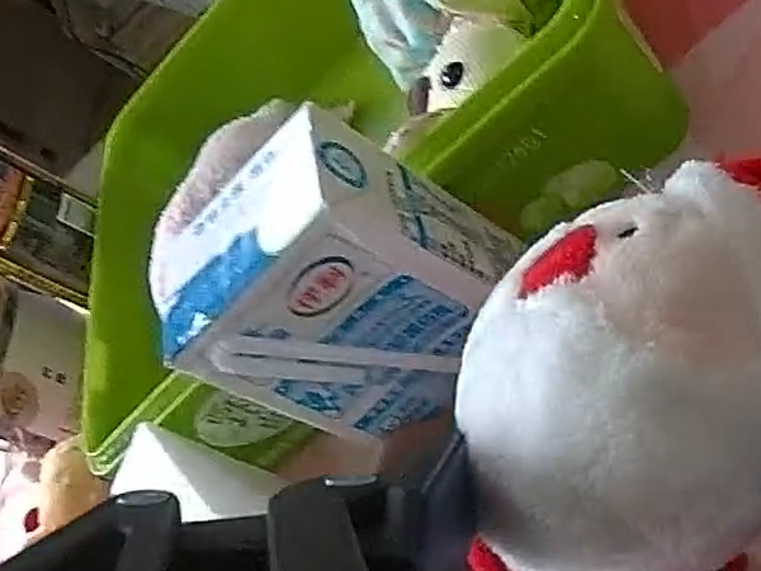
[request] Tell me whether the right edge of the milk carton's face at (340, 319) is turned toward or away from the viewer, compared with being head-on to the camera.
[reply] away
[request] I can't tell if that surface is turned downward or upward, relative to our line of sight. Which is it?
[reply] down
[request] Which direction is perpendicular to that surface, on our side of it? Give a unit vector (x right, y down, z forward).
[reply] (0.19, 0.69, -0.70)
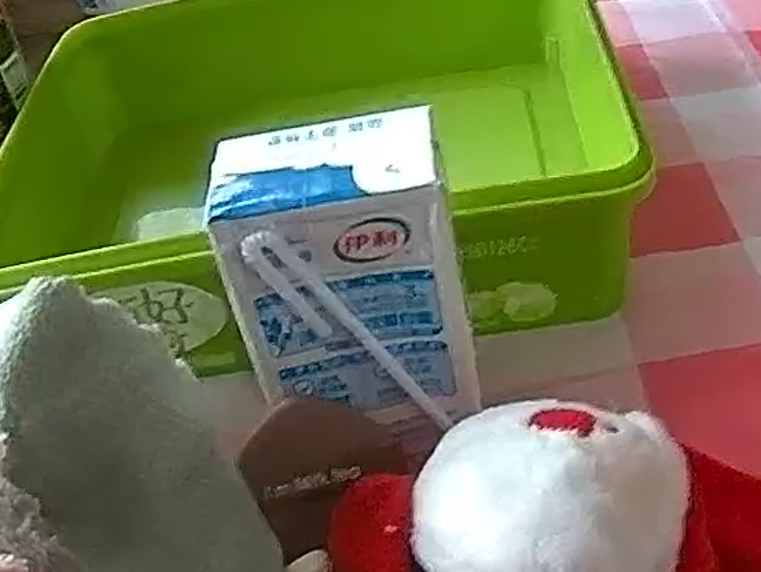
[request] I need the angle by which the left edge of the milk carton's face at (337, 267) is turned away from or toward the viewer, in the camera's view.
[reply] toward by 3°
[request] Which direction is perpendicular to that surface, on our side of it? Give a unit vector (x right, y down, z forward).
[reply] (0.07, 0.64, -0.77)
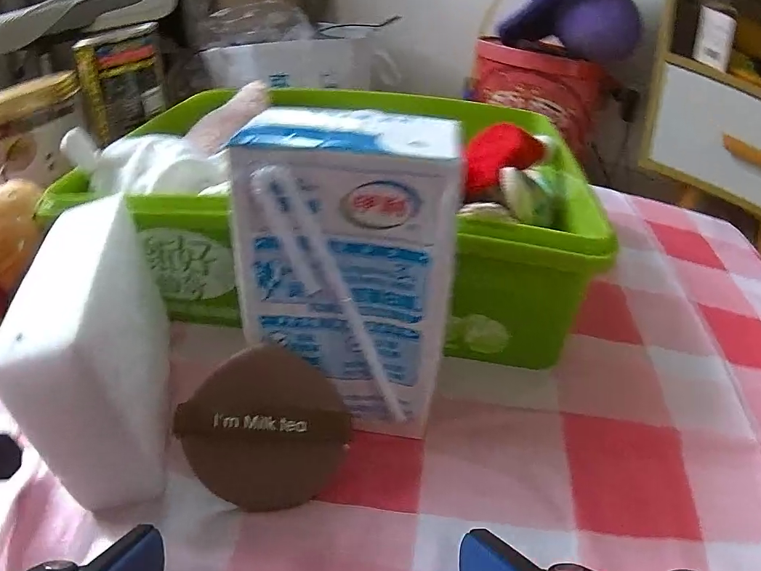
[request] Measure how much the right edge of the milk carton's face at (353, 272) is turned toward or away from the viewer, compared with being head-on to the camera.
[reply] toward by 9°
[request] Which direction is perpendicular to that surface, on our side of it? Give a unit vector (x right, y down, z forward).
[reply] (-0.09, 0.52, -0.85)
